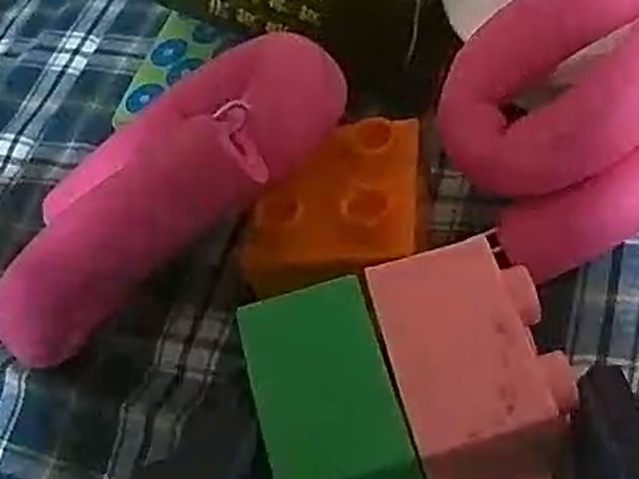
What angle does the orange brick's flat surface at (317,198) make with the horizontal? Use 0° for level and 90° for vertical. 7 deg
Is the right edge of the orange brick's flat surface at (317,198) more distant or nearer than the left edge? nearer
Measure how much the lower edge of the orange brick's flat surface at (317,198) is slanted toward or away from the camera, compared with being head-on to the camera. toward the camera by 31 deg
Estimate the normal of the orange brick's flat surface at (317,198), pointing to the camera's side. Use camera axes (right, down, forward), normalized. (-0.22, -0.47, -0.86)
